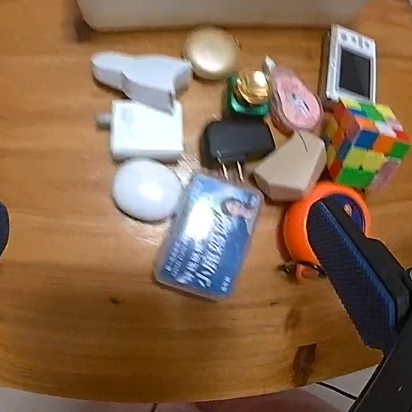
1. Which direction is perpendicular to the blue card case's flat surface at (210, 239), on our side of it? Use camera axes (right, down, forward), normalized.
[0.15, -0.13, -0.98]
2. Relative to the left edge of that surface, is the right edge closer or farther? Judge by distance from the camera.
Farther.
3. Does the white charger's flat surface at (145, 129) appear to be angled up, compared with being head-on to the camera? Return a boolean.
True
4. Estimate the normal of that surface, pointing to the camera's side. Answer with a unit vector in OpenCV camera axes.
[0.16, -0.10, -0.98]
